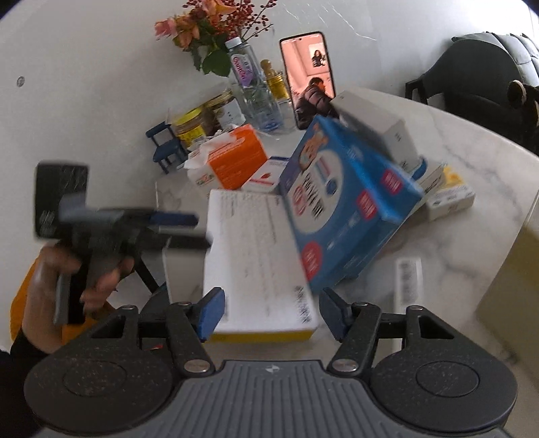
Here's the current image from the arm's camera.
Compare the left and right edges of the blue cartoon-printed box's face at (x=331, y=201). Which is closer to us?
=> The right edge.
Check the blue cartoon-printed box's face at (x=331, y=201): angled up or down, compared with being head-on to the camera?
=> Up.
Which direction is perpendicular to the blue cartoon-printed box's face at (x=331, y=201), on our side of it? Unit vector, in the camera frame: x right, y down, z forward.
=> (-0.89, -0.21, -0.40)
